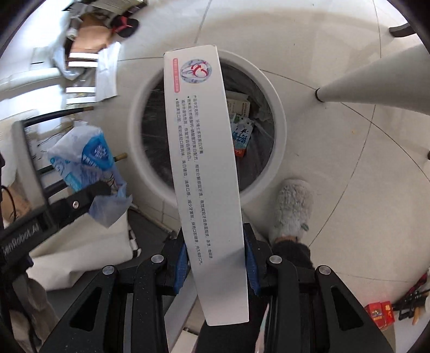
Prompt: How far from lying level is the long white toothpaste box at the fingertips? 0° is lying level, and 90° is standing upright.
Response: 16 degrees.

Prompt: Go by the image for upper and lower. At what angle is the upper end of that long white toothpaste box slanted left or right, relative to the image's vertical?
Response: Left by 8 degrees.

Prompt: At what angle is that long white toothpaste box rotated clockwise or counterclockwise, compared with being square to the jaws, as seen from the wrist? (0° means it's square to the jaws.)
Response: Counterclockwise by 8 degrees.

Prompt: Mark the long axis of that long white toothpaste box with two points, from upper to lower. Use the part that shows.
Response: [189, 46] and [230, 325]

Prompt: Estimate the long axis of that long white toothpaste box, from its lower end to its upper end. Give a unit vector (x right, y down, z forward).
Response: [-0.14, -0.99, -0.01]

